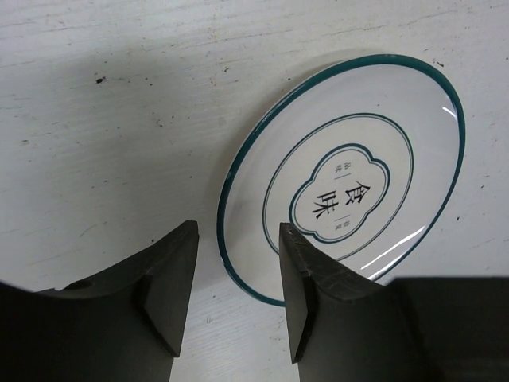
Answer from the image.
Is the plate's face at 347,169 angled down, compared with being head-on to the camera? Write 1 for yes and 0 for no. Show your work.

Normal (right, down, forward): [0.35, 0.48, -0.81]
Result: 1

